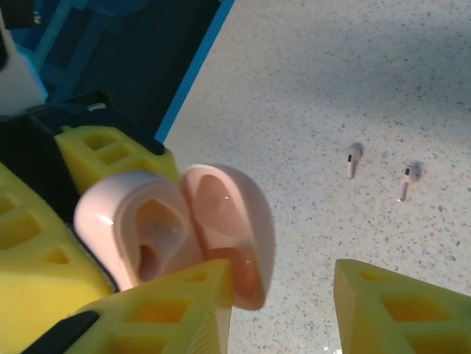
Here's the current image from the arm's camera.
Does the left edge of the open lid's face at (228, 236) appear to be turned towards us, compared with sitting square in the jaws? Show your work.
Normal (right, down, forward): x=-0.59, y=0.22, z=-0.78
Line between the fingertips: x=0.99, y=-0.01, z=-0.13
Result: No

